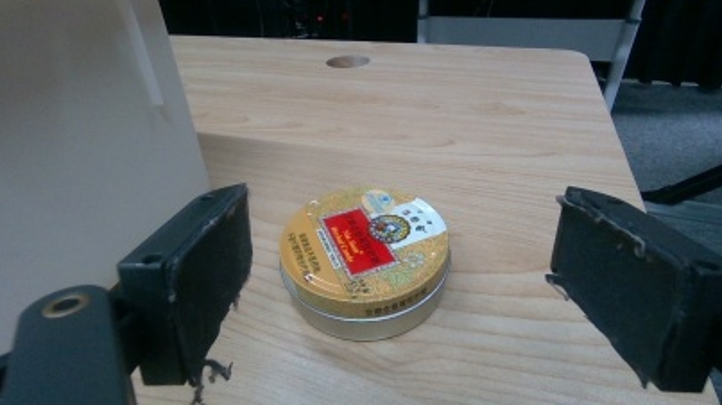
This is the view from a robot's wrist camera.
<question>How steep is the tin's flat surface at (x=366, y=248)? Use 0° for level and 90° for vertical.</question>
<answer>1 degree</answer>
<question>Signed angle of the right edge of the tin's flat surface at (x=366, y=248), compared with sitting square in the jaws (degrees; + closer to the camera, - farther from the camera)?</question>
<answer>3</answer>
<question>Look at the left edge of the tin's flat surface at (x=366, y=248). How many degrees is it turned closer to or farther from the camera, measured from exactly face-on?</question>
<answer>farther from the camera by 3 degrees</answer>
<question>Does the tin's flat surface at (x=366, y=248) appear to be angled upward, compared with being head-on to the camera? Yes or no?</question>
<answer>yes</answer>
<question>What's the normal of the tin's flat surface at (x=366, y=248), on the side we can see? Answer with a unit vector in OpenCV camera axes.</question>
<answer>x=-0.05, y=-0.79, z=-0.61</answer>
